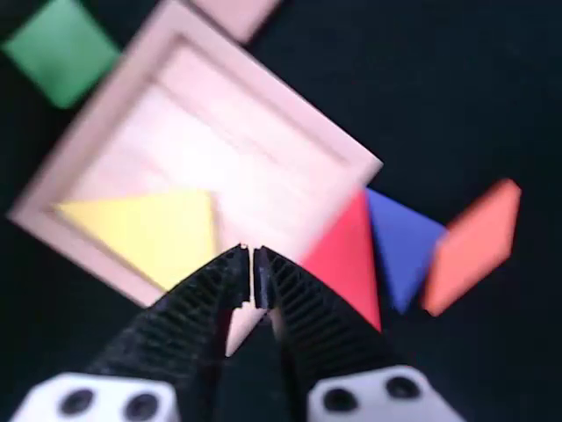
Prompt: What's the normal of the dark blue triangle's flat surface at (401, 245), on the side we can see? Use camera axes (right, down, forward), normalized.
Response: (0.07, 0.12, -0.99)

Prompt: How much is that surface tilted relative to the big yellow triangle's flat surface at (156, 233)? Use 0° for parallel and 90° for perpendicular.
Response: 3 degrees

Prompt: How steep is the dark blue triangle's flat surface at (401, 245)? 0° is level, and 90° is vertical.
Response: 1 degree

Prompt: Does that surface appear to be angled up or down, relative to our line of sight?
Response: Down

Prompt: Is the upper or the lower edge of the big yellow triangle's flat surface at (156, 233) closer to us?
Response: Upper

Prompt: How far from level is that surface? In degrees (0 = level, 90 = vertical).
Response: 1 degree

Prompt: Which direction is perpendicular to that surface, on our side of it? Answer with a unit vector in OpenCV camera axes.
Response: (0.11, 0.12, -0.99)

